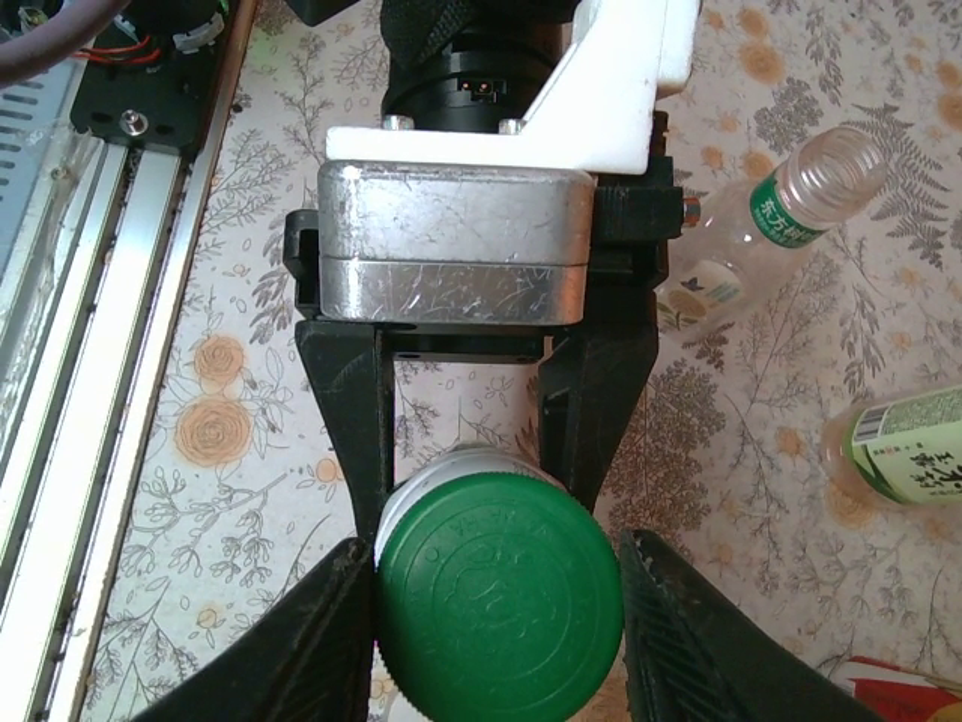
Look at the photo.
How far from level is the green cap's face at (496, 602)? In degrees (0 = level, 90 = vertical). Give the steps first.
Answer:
Normal (right, down, forward): [0.07, -0.14, -0.99]
Up: [0.21, -0.28, -0.94]
Result: 12°
